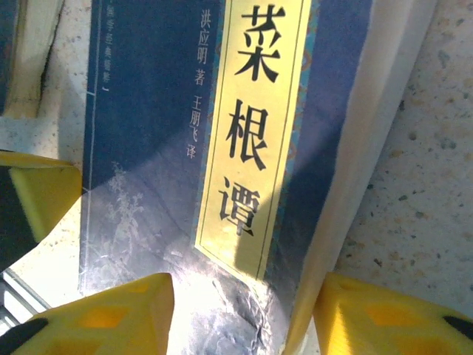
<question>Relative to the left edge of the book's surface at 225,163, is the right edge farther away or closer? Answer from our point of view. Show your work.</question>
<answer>Normal (right, down, forward): [-0.61, 0.15, -0.78]
Result: closer</answer>
